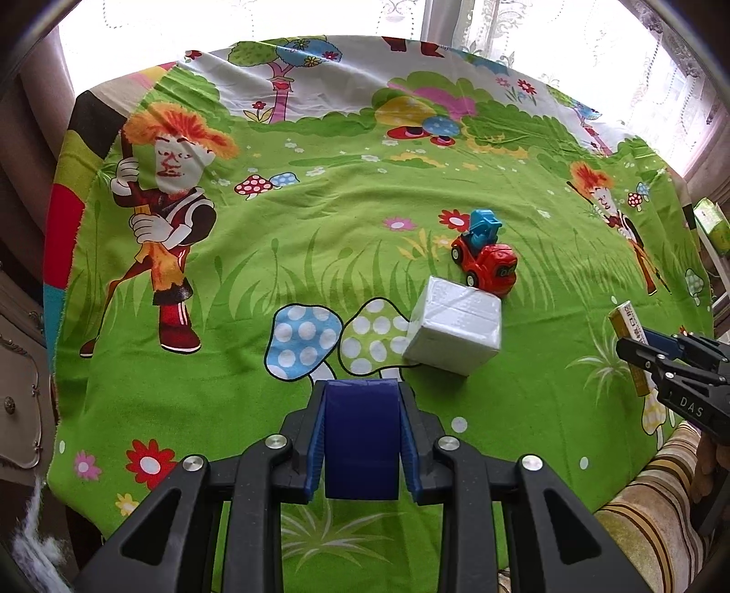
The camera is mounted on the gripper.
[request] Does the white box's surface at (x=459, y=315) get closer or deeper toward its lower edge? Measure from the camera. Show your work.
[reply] Normal (right, down, forward): [0.11, -0.53, -0.84]
Result: closer
